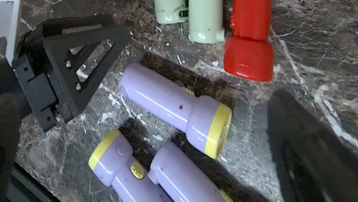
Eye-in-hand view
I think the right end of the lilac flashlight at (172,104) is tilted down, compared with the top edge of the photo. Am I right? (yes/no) yes
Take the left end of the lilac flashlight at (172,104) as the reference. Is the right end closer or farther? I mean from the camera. closer
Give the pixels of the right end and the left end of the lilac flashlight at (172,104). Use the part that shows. (227,136) and (122,75)
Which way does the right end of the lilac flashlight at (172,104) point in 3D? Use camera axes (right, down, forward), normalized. (0.86, 0.40, -0.33)
